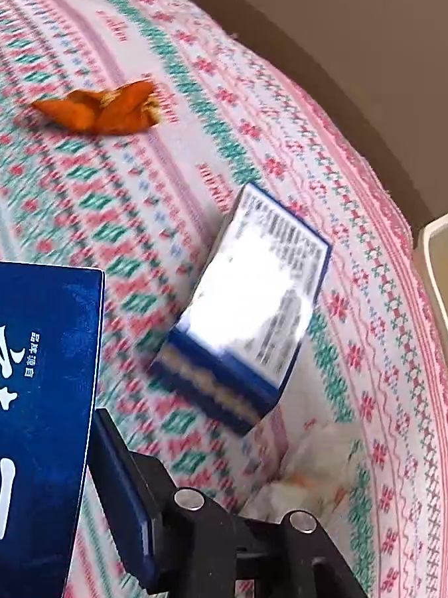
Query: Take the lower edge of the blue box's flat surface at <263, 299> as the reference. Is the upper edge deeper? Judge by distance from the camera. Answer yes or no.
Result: yes
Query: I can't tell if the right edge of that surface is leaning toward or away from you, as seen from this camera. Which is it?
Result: away
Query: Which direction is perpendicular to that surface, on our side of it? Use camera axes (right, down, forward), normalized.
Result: [0.46, -0.30, -0.84]
